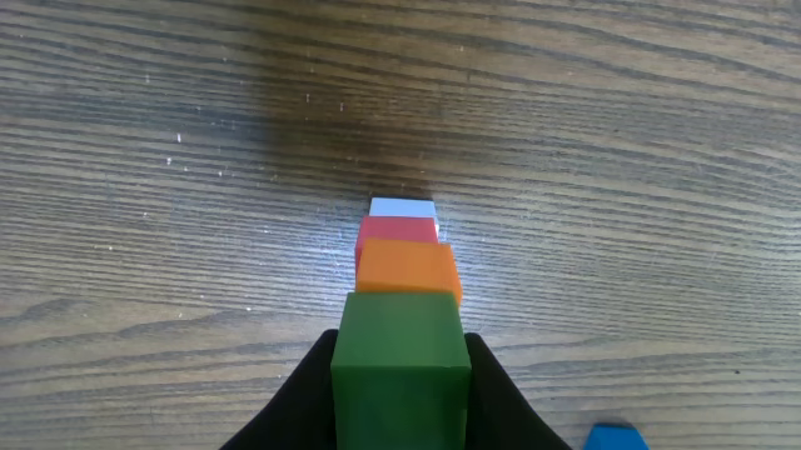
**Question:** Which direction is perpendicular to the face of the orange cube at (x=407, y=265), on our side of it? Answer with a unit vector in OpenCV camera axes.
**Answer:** x=0.03, y=-0.85, z=-0.52

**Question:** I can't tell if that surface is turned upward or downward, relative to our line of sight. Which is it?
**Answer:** up

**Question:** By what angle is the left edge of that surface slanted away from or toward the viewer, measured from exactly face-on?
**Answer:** toward by 4 deg

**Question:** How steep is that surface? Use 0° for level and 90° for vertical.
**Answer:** 81 deg

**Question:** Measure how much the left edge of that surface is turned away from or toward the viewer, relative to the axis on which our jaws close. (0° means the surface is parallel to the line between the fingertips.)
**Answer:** toward by 4 deg

